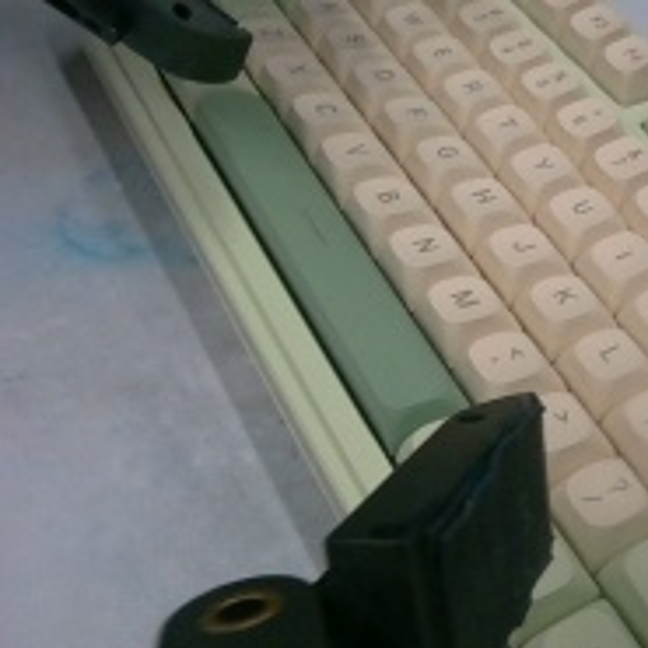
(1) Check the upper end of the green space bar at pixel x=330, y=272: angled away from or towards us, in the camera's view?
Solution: away
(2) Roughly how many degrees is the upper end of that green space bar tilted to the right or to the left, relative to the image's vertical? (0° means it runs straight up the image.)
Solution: 32 degrees left
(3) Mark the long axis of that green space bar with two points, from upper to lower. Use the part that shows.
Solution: x=213, y=82 and x=428, y=431
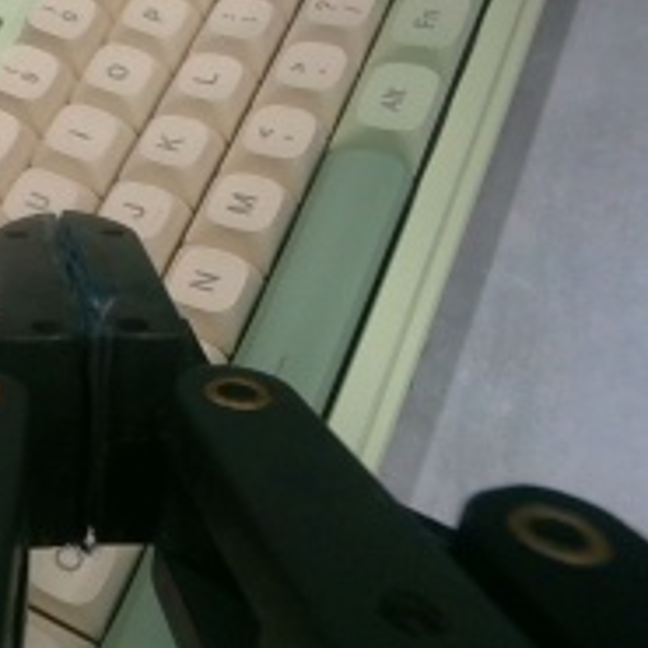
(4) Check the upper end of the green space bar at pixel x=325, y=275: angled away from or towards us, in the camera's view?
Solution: away
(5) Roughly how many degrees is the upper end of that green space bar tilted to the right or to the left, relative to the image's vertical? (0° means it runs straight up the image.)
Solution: 22 degrees right
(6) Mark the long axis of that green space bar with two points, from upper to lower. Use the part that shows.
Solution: x=377, y=149 and x=276, y=395
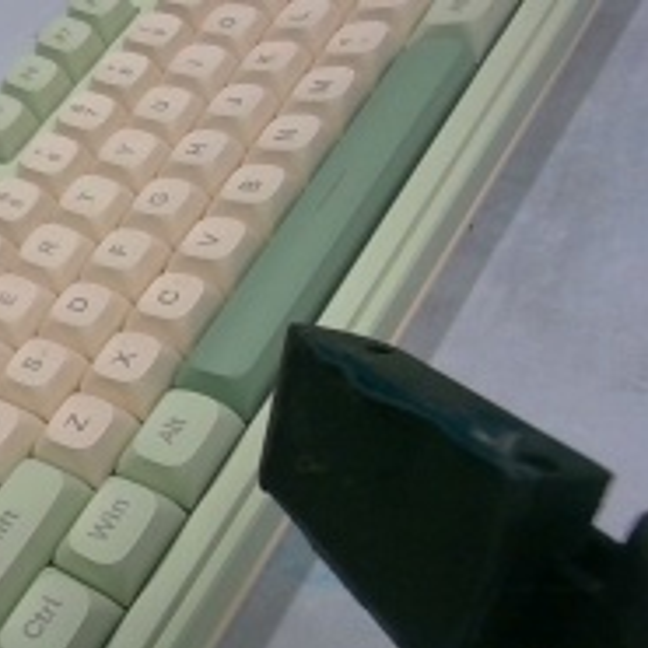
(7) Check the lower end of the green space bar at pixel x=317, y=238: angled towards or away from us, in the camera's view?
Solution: towards
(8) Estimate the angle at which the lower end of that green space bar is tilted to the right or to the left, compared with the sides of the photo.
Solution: 35 degrees left
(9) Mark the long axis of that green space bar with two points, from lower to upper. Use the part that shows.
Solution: x=204, y=402 and x=457, y=37
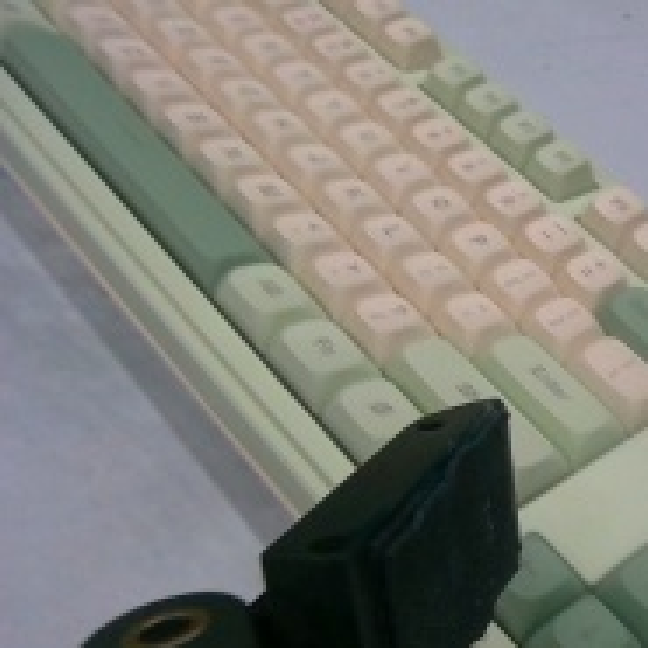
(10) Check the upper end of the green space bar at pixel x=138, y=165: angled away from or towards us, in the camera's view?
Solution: away
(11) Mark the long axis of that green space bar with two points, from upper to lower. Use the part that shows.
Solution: x=10, y=23 and x=237, y=278
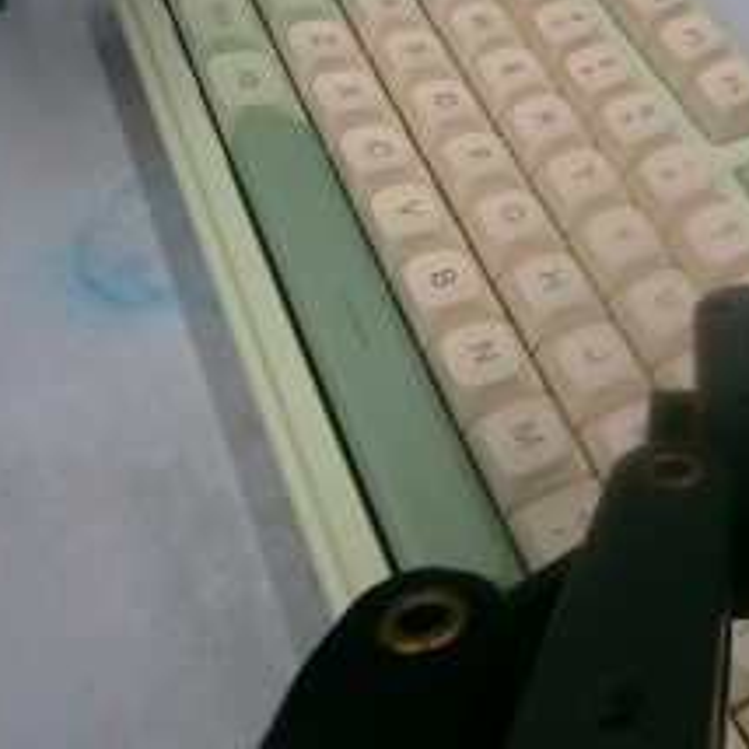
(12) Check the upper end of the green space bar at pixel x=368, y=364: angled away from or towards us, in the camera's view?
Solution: away
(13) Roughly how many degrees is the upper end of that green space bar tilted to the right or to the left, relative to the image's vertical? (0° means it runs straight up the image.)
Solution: 24 degrees left
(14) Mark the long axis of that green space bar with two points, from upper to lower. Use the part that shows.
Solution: x=255, y=109 and x=475, y=601
